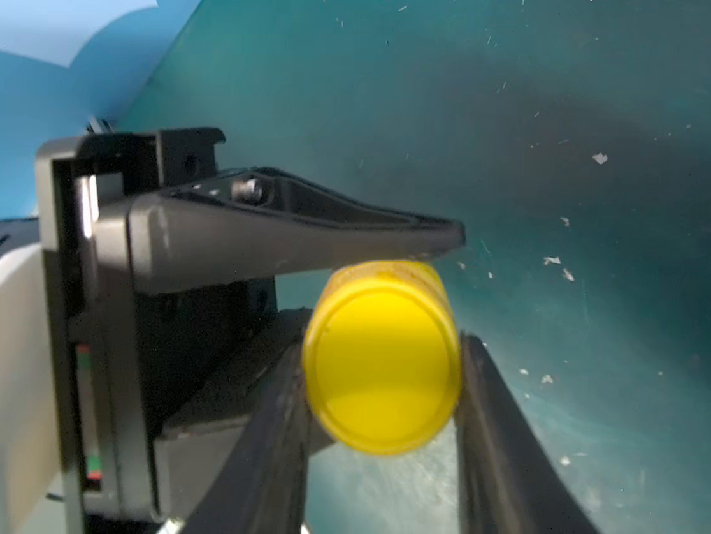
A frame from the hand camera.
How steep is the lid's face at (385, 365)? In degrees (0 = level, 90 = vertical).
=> 35°
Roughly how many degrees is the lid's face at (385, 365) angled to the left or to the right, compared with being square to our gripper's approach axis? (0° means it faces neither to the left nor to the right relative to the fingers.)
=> Left by 3°
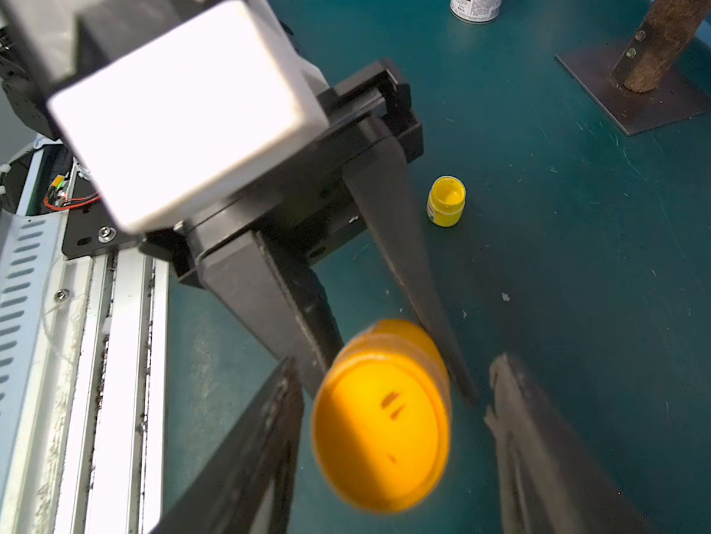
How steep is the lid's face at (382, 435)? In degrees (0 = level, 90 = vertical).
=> 30°
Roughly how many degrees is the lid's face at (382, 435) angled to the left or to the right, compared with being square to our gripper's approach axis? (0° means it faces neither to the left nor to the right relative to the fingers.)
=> Left by 1°
